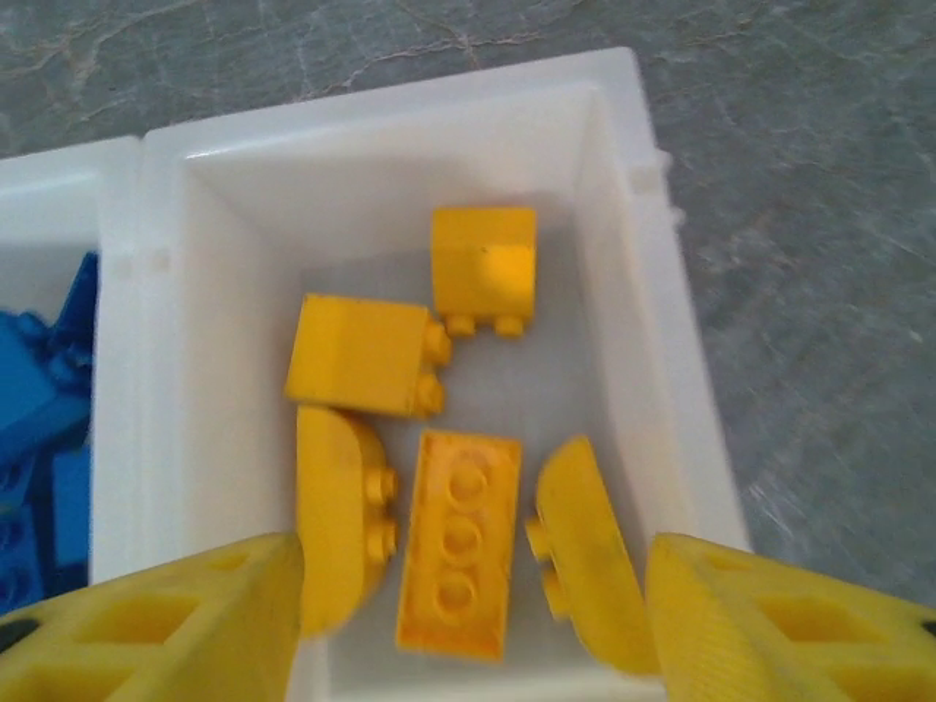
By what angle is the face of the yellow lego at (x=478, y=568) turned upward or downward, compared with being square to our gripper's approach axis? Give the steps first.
Normal (right, down, forward): x=-0.11, y=-0.26, z=-0.96
Fingers: x=0.01, y=-0.45, z=0.90
Result: 42 deg upward
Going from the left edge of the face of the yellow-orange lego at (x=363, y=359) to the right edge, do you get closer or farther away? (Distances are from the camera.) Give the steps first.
Normal (right, down, forward): x=-0.07, y=-0.24, z=-0.97
Result: Closer
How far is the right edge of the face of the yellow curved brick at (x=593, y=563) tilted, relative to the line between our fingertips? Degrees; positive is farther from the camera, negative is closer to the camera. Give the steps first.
Normal (right, down, forward): x=-0.13, y=-0.20, z=-0.97
Line between the fingertips: x=1.00, y=0.00, z=-0.01
Result: -7
